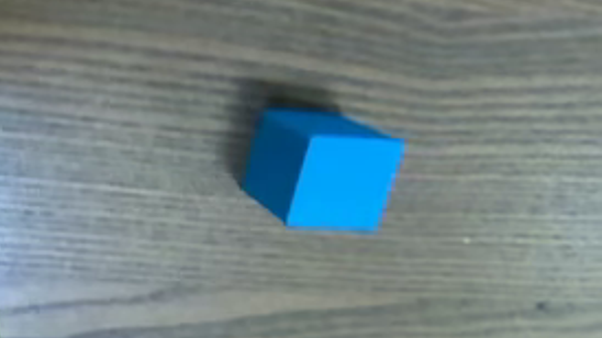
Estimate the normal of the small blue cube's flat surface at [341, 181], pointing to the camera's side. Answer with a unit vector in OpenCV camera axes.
x=0.49, y=0.31, z=-0.81
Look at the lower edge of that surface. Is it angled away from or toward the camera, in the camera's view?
Away
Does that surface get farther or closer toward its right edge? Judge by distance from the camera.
Farther
